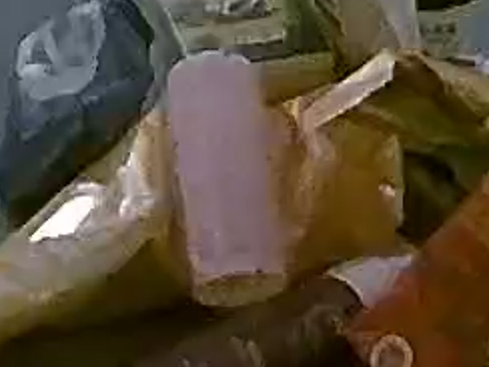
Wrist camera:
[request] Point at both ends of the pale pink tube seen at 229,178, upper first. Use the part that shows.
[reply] 214,51 and 244,304
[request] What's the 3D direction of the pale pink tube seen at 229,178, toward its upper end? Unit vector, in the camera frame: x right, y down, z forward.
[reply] x=-0.11, y=-0.89, z=0.44
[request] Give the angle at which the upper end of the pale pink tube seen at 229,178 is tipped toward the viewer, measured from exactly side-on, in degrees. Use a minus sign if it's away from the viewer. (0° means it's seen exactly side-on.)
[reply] -27
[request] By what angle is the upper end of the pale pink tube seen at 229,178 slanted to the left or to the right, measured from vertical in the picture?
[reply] left by 7°
